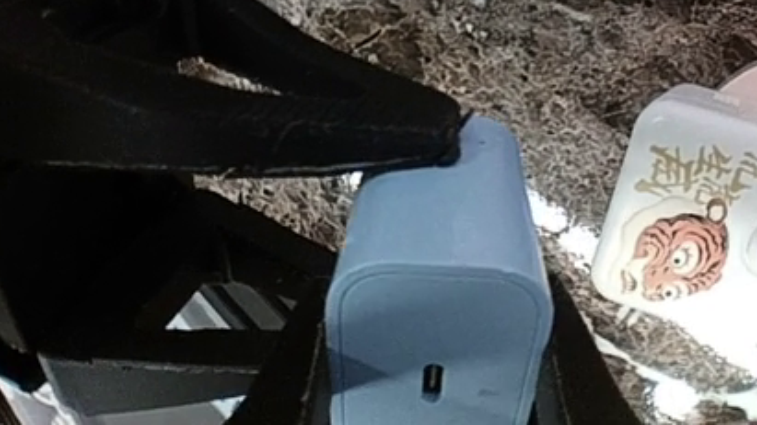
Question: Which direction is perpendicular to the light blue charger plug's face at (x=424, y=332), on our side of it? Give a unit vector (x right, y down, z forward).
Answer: (-0.09, 0.51, -0.85)

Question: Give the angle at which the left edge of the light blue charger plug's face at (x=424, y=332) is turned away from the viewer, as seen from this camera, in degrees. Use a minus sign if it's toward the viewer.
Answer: 1

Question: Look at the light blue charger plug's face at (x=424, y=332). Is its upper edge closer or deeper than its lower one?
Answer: Closer.

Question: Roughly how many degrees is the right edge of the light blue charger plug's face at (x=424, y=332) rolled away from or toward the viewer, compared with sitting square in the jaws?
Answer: 0°.

